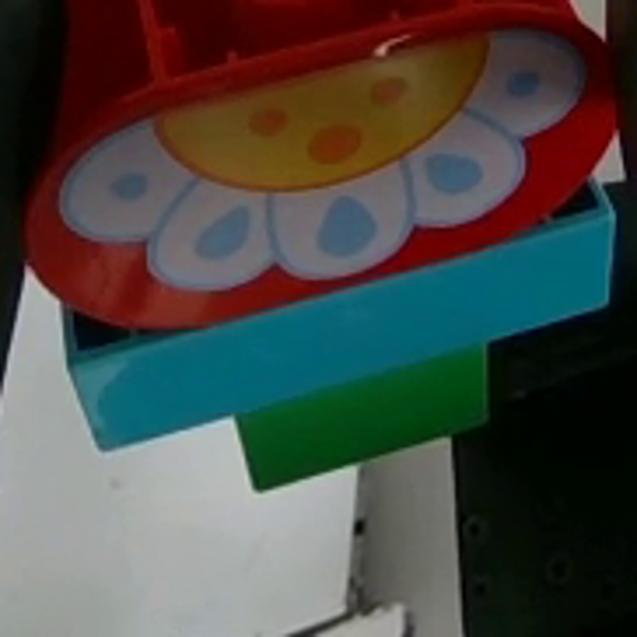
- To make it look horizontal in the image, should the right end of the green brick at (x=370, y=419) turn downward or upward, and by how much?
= Turn it 17° down
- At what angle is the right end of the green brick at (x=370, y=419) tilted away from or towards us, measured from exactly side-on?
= 4° away
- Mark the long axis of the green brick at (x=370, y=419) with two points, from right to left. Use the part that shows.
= (x=494, y=383) and (x=244, y=457)
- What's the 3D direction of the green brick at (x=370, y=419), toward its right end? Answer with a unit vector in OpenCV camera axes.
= [0.97, -0.25, 0.06]
